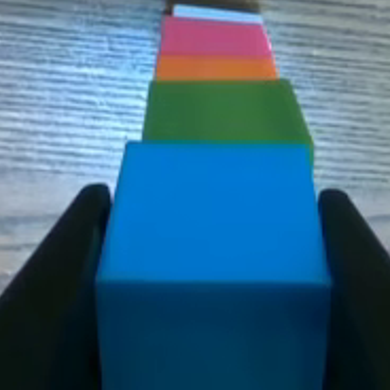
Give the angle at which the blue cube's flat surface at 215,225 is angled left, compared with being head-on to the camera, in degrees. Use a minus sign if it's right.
-3
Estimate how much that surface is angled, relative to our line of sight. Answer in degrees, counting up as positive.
46
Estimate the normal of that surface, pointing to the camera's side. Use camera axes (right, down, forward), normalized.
[0.02, -0.74, -0.67]
